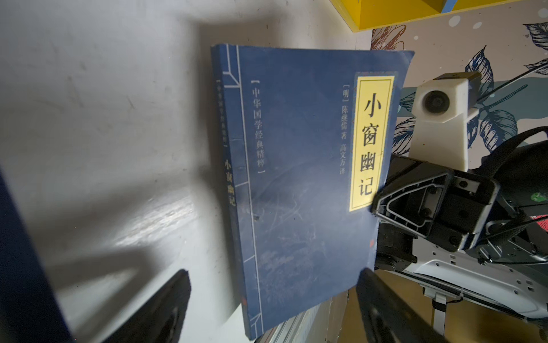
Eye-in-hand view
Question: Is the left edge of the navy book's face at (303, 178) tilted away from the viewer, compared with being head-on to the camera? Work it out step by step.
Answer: Normal (right, down, forward): (0.43, 0.29, -0.85)
Result: No

